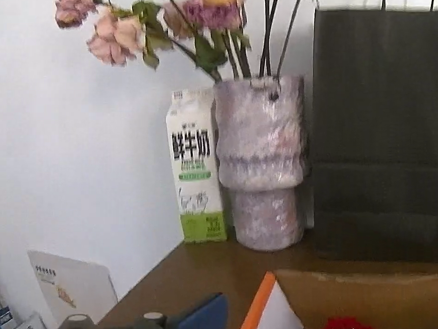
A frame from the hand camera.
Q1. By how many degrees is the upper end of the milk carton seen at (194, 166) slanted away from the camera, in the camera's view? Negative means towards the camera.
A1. -11

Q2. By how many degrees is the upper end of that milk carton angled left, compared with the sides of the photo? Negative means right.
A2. 6

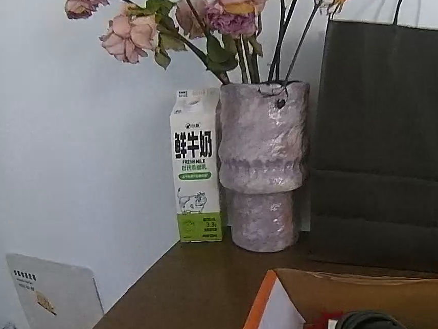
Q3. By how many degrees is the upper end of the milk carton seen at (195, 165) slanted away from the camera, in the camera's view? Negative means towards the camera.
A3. -12

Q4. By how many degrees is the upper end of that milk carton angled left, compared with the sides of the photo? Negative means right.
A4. 2

